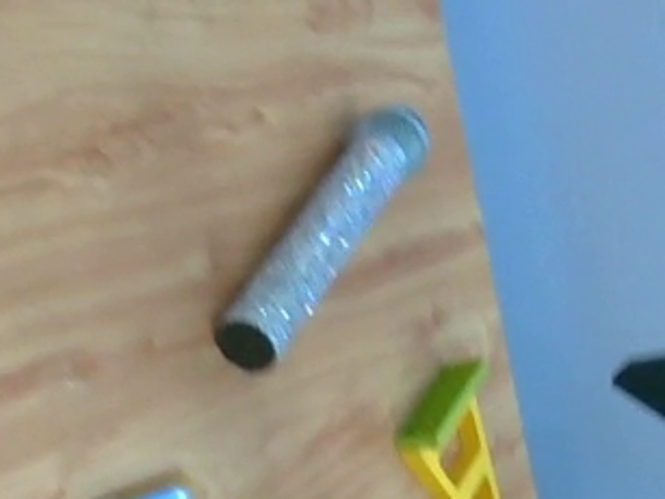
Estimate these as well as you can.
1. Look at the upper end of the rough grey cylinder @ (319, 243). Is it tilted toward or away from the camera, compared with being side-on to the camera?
away
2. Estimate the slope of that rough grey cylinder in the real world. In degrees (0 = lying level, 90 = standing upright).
2°
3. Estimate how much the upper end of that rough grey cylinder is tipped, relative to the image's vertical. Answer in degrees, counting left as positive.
-36
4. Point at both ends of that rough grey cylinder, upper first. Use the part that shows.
(414, 110) and (233, 362)
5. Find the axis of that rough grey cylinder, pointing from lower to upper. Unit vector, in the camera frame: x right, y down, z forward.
[0.39, -0.56, 0.73]
